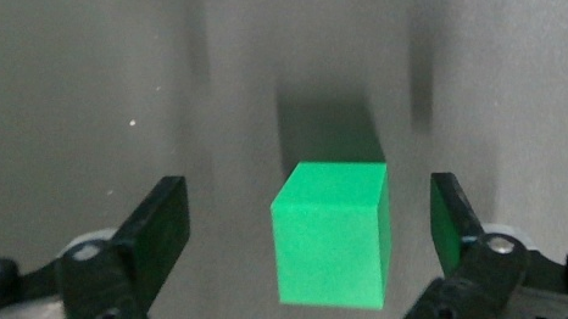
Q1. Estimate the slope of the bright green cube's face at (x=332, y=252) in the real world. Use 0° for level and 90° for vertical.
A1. 3°

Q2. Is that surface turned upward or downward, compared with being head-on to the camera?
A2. Down

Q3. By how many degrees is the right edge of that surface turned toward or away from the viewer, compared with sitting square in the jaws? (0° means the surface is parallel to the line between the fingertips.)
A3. 9° toward

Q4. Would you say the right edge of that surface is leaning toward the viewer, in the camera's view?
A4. Yes

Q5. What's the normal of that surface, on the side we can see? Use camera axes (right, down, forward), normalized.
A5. [-0.28, 0.32, -0.90]

